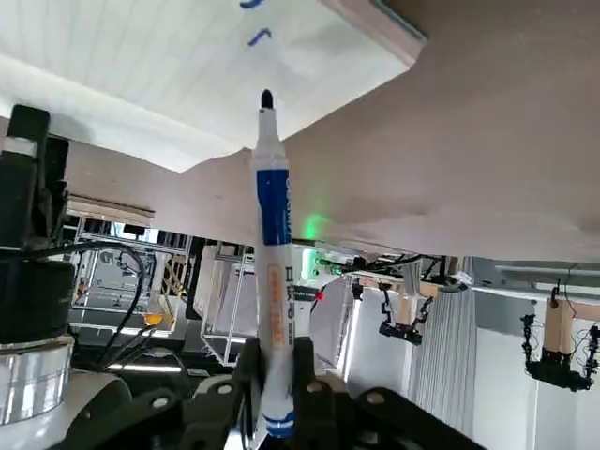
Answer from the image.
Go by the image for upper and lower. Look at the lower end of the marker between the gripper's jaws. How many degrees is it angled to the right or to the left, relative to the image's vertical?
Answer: Right by 3°.
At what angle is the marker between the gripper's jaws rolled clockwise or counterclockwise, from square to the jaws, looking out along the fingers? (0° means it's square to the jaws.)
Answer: CCW by 1°.
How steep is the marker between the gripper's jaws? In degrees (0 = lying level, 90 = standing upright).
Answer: 69°.
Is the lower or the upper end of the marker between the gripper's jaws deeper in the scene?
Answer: Lower.
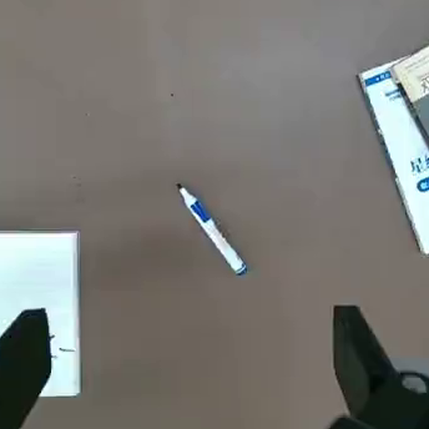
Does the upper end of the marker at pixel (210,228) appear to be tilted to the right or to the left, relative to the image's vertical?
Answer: Left.
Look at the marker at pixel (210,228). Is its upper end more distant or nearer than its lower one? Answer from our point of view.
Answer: Nearer.
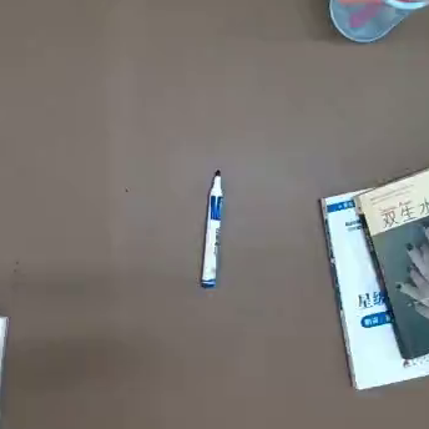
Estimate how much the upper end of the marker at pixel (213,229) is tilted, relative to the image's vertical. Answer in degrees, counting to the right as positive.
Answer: 5
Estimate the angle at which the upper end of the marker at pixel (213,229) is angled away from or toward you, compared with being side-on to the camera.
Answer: Away by 2°.
